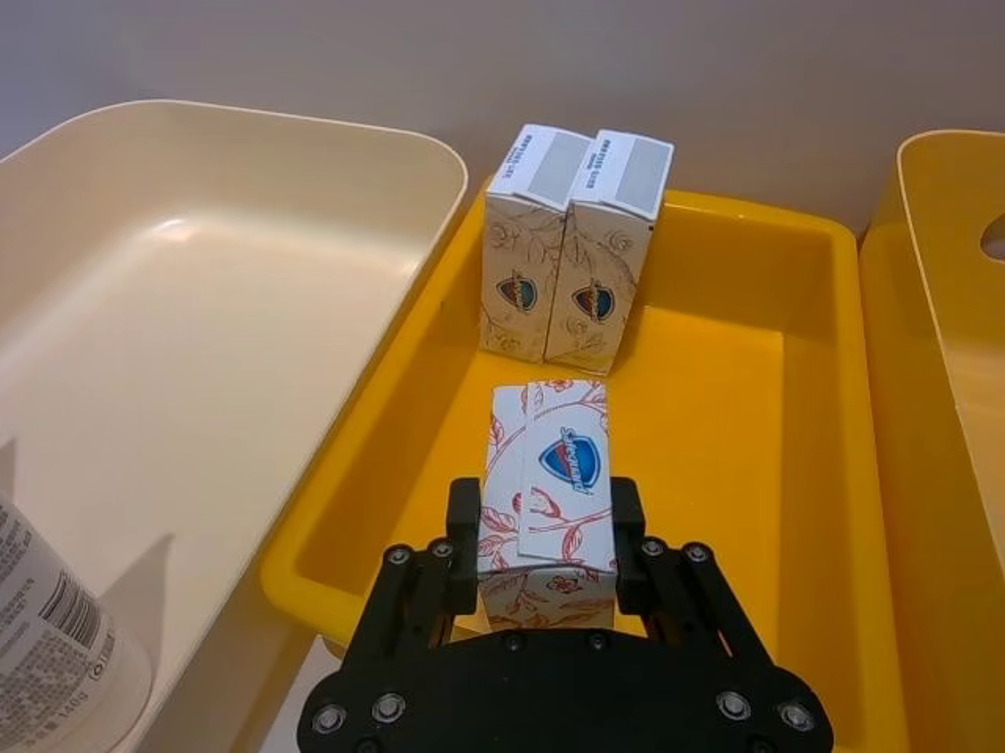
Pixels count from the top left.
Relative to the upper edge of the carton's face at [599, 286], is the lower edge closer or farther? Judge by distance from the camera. farther
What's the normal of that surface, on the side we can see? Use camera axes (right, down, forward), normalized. [-0.31, 0.72, -0.62]
